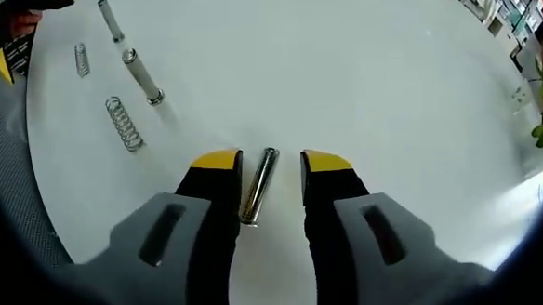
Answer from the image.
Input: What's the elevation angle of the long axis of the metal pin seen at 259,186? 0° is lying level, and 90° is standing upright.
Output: 2°
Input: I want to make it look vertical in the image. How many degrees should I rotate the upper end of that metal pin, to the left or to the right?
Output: turn it 20° to the left
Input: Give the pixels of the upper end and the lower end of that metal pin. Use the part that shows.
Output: 272,148 and 245,224
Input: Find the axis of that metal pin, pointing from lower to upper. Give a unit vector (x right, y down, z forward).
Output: x=0.29, y=-0.91, z=0.28
